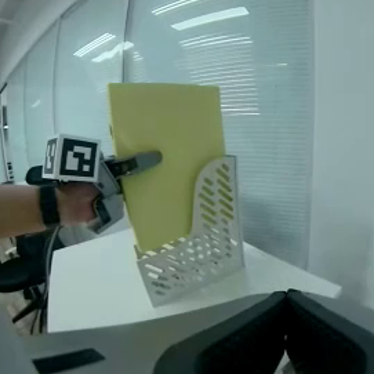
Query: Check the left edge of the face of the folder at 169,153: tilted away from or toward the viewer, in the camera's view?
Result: toward
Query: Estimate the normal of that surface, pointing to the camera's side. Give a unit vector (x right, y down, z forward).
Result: [0.36, 0.15, -0.92]
